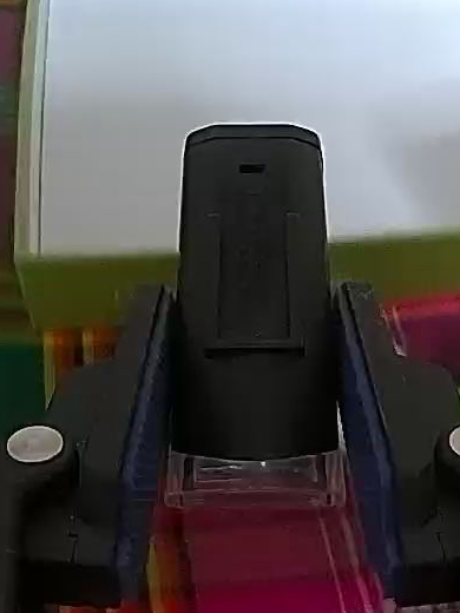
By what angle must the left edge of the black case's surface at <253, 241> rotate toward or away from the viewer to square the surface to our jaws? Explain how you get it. Normal (right, down, forward): (-0.01, -0.42, -0.91)
Line between the fingertips: (1.00, 0.01, -0.01)
Result: 0°
